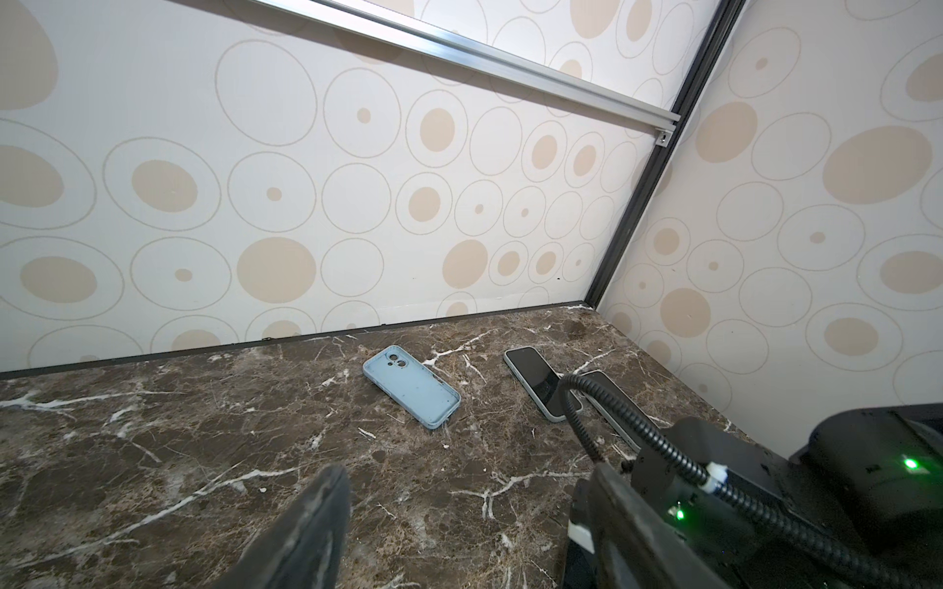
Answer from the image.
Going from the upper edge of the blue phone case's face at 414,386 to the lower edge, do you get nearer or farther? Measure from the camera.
Nearer.
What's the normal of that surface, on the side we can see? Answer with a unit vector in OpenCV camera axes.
(0.24, -0.84, -0.49)
